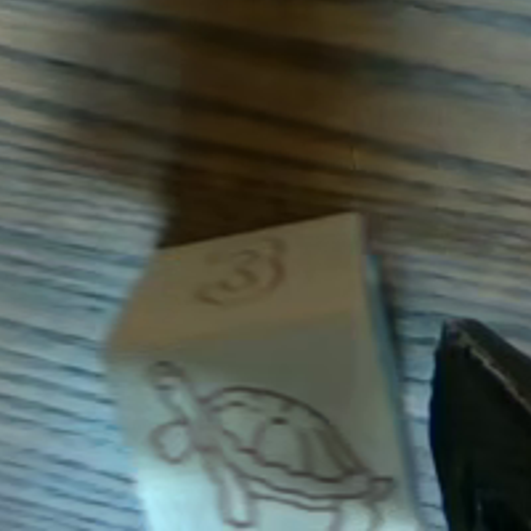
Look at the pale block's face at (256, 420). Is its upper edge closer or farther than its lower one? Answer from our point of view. Closer
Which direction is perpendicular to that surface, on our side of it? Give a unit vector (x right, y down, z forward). (-0.03, 0.30, -0.96)
